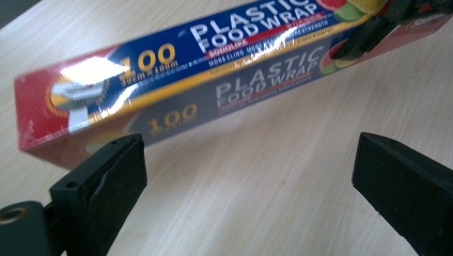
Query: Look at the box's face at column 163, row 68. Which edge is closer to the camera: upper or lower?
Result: lower
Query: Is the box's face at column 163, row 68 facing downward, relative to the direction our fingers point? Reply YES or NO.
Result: NO
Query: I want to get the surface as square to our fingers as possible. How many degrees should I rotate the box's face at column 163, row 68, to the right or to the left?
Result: turn it 1 degree left
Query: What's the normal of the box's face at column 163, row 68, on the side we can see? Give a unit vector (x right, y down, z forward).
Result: x=0.02, y=-0.29, z=-0.96
